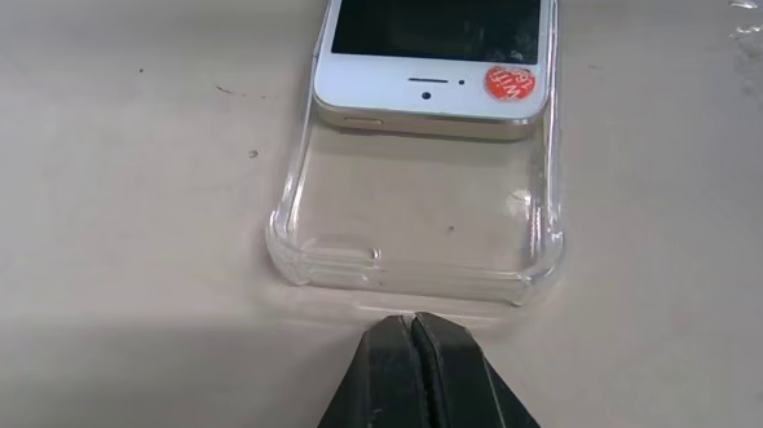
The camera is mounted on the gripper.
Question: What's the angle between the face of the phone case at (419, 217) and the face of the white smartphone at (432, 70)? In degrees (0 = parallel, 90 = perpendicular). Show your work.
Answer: Normal (right, down, forward): (-0.01, -0.50, -0.86)
Other normal: (-0.02, -0.58, -0.81)
Result: 5 degrees

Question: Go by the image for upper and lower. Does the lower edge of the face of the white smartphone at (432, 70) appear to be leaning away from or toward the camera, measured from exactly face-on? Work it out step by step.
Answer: Normal (right, down, forward): (-0.02, -0.58, -0.81)
Result: Toward

